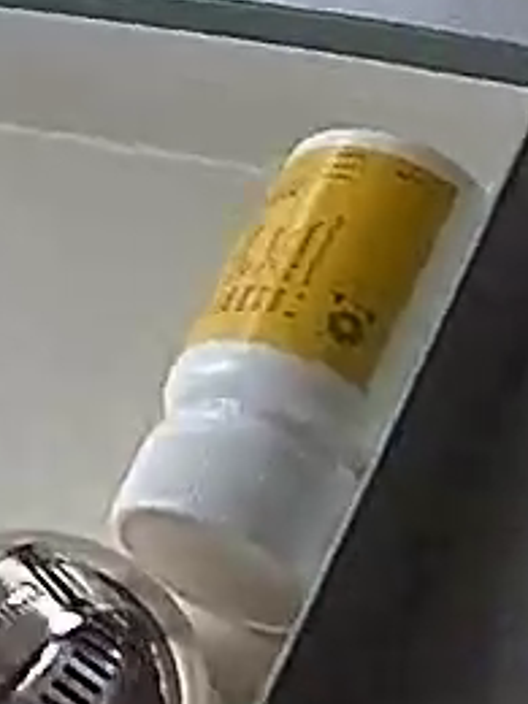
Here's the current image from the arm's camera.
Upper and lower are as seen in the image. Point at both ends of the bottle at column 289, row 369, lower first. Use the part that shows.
column 191, row 606 and column 388, row 133
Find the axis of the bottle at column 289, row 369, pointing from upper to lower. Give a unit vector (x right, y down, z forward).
x=-0.35, y=0.82, z=-0.45
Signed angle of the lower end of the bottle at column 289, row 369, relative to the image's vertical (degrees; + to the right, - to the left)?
-23
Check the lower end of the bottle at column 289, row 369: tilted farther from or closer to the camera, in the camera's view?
closer to the camera
